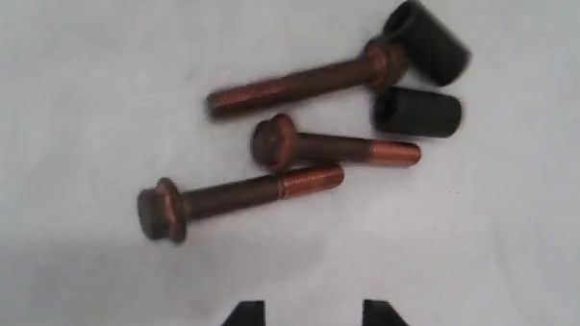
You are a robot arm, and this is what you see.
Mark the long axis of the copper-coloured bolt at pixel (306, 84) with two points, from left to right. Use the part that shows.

(208, 108) and (407, 58)

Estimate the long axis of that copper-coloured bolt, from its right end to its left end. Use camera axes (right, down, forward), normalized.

x=-0.89, y=0.28, z=-0.36

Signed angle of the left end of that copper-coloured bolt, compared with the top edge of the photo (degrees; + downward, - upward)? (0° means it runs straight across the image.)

14

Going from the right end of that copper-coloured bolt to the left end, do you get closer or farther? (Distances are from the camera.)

Closer

